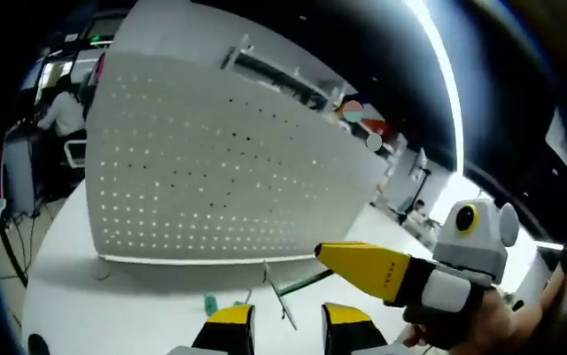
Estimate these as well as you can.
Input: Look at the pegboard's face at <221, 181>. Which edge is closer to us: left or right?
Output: The left edge
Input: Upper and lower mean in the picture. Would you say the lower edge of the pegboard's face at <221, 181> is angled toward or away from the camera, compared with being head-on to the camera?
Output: Away from the camera
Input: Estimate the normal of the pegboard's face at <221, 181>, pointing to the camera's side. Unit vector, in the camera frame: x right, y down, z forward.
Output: (0.47, 0.41, -0.78)
